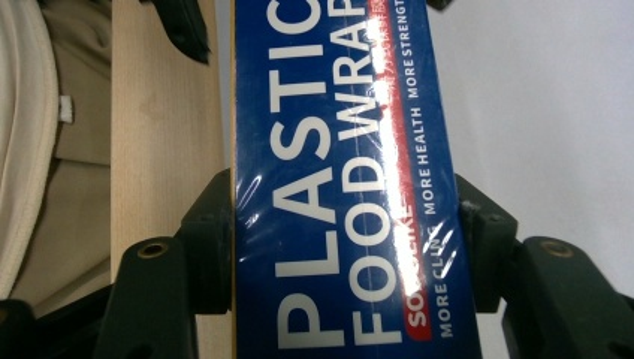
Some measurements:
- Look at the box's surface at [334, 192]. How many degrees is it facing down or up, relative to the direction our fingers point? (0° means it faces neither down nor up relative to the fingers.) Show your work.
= Normal (right, down, forward): (-0.02, -0.18, -0.98)
Fingers: (-0.01, -0.31, 0.95)
Result: Up by 28°.
